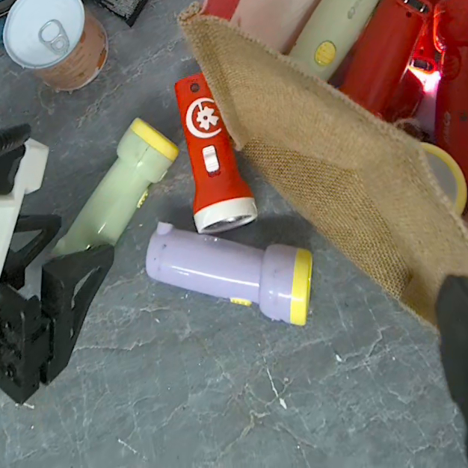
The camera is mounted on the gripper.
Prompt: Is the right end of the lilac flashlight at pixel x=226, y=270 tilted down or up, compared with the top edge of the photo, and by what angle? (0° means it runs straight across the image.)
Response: 15° down.

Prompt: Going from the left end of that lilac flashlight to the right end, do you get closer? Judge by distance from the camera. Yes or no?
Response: Yes.

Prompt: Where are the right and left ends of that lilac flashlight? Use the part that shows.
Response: x=309, y=292 and x=147, y=249

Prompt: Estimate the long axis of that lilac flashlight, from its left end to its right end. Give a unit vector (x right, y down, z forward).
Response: [0.96, 0.18, -0.22]

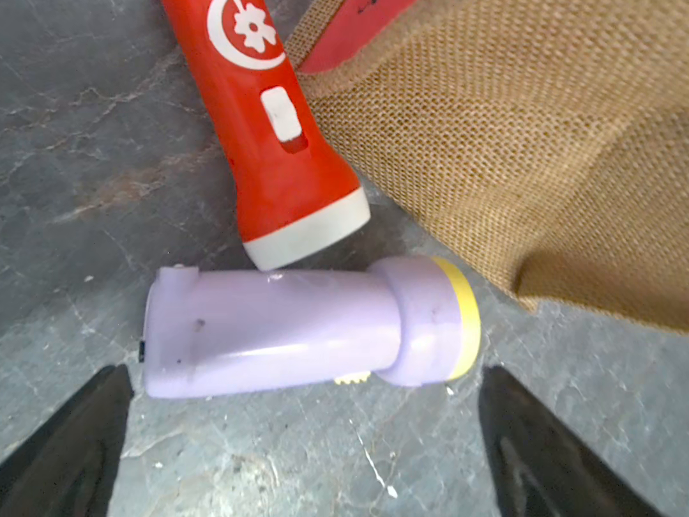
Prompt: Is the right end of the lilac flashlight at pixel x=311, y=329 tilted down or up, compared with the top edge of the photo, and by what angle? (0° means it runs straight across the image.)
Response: 4° up.

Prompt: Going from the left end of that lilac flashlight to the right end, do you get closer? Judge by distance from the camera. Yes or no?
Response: No.

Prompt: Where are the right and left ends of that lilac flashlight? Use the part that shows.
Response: x=479, y=316 and x=143, y=342

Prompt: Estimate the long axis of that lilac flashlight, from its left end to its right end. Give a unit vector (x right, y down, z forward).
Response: [0.89, -0.02, 0.45]

